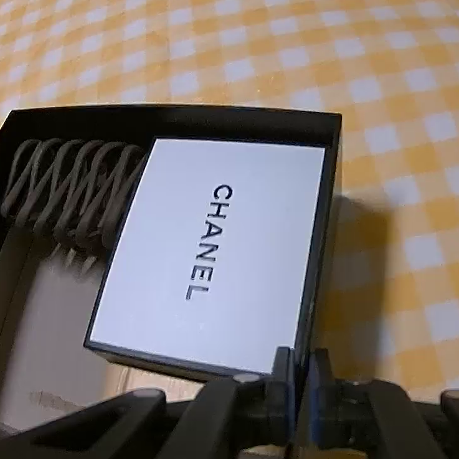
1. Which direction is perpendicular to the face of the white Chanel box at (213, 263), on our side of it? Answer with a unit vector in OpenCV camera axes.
(-0.20, -0.46, -0.86)
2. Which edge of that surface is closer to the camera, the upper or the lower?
Lower.
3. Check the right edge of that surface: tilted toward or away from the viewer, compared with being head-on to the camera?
Toward.
